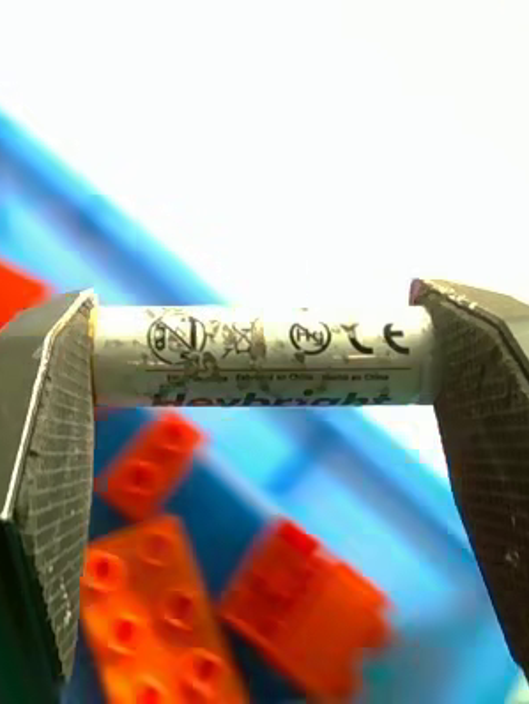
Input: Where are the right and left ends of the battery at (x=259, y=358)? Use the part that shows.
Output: (x=433, y=359) and (x=93, y=357)
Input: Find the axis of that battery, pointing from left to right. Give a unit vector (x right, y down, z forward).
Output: x=1.00, y=0.00, z=0.02
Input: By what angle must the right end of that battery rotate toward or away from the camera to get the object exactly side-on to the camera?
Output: Turn it toward the camera by 1 degree.
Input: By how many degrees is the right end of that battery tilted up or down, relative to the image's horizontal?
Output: 0 degrees.
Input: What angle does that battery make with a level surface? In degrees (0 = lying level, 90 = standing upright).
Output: 13 degrees.
